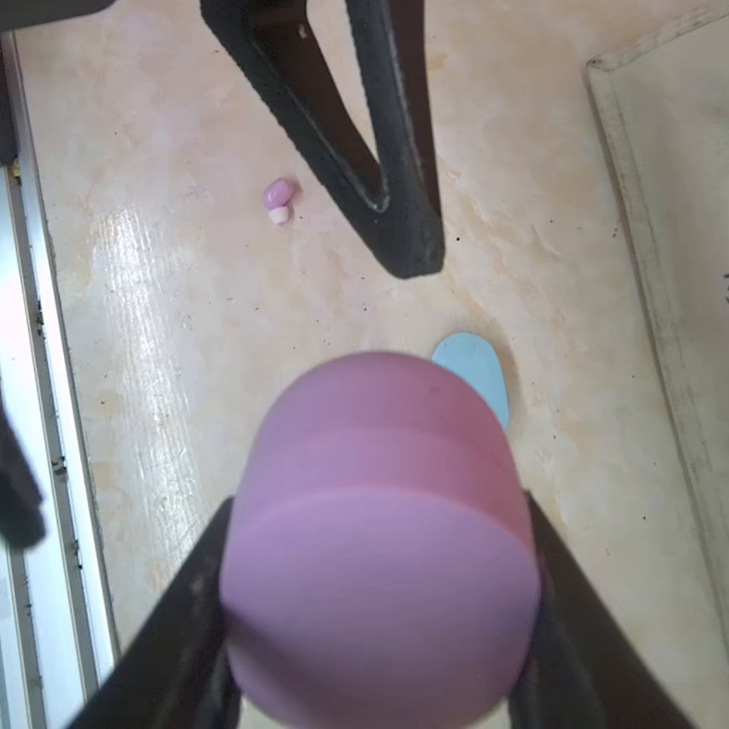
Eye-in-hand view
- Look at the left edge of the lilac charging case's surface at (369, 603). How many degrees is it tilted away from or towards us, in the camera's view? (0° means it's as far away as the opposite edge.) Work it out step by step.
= Normal (right, down, forward): x=-0.05, y=0.50, z=-0.86
Result: 3° away from us.
